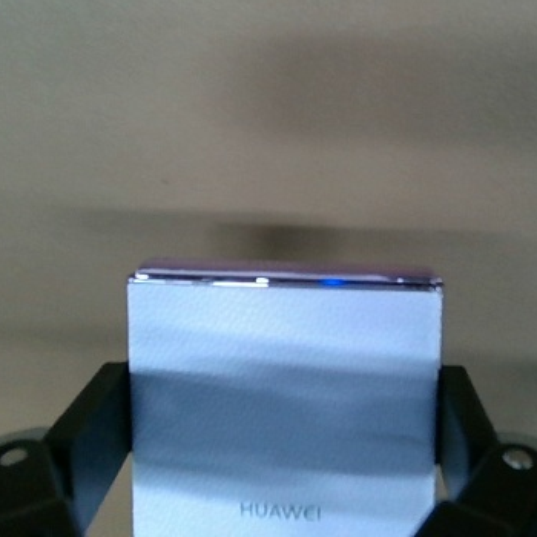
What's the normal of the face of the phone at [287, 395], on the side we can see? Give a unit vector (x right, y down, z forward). [-0.13, 0.25, -0.96]
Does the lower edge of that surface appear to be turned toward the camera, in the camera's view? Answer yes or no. No
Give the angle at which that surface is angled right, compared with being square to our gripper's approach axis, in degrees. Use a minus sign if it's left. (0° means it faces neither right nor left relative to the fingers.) -3
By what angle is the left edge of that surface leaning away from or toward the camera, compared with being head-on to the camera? Away by 6 deg
